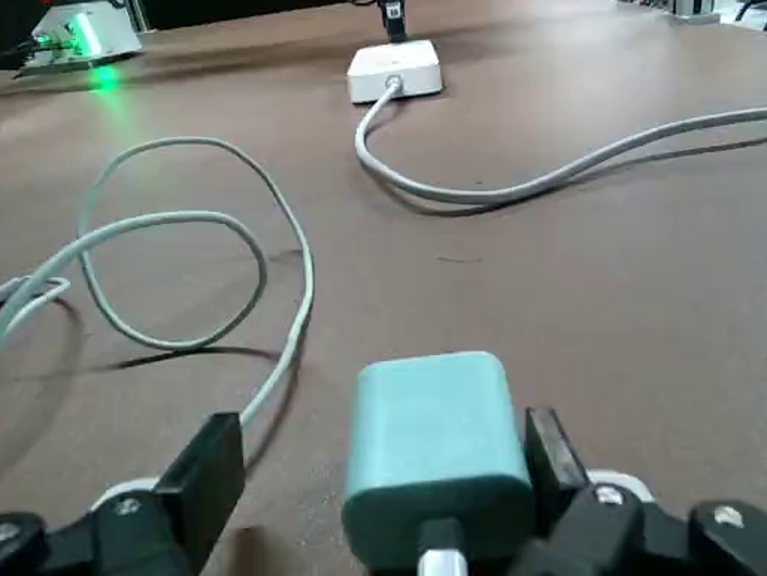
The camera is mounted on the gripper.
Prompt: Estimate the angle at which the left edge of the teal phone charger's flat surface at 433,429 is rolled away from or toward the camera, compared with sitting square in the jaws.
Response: 6 degrees away from the camera

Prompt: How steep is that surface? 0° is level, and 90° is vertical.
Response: 1 degree

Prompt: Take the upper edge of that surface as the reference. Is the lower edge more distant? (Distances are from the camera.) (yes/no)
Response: no

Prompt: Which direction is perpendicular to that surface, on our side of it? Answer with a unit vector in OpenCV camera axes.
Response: x=-0.15, y=-0.83, z=-0.53

